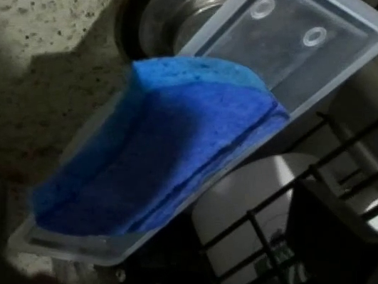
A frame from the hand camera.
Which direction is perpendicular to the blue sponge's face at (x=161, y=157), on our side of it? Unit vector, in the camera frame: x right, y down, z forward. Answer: [0.39, 0.77, -0.51]
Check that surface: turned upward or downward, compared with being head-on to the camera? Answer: Downward
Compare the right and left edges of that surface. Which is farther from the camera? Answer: The right edge
